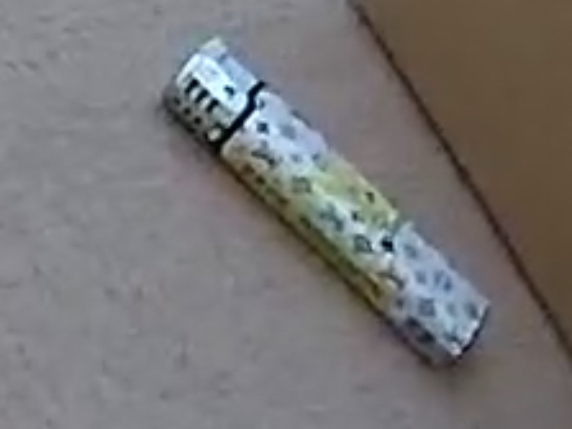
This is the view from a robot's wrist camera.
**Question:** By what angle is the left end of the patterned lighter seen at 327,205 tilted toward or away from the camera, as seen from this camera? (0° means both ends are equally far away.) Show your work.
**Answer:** Ends: left 181,66; right 470,347
Axis, right to left (right, down, forward): x=-0.72, y=-0.69, z=-0.03
Result: 3° toward the camera

